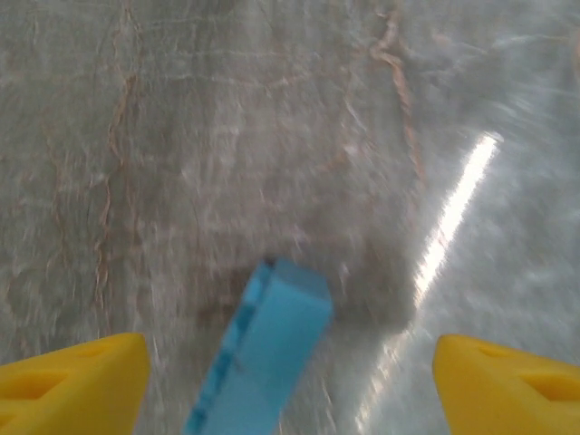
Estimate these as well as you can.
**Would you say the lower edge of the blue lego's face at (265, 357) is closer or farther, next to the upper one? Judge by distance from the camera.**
farther

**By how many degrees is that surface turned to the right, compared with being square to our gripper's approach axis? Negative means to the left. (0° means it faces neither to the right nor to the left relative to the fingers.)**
0

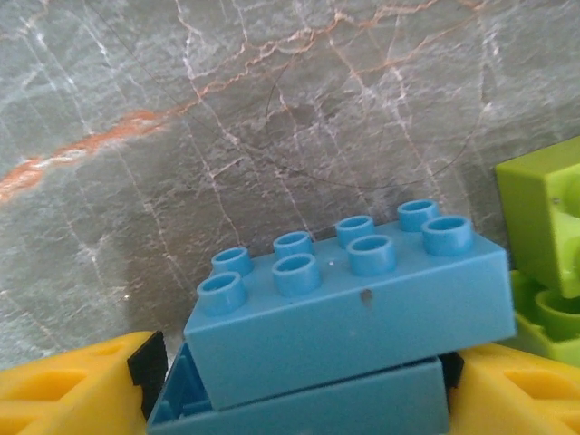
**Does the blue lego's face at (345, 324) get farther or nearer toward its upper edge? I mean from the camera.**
nearer

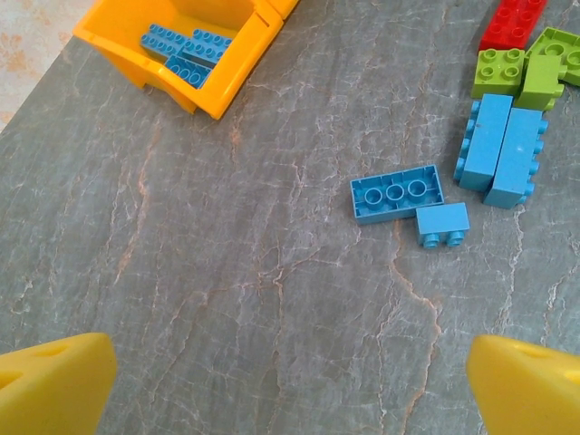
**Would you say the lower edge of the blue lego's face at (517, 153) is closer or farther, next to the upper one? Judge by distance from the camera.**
closer

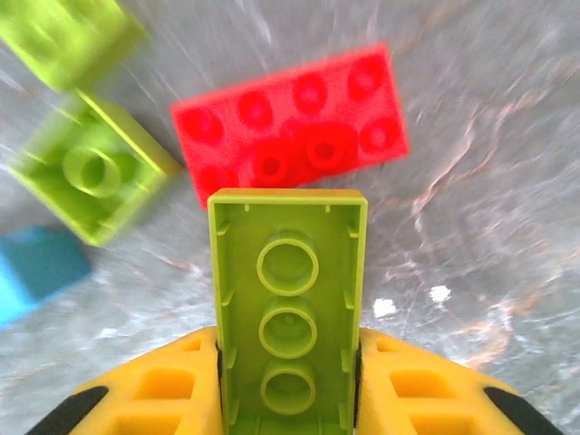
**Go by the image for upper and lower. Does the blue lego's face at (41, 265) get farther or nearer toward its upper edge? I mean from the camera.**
farther

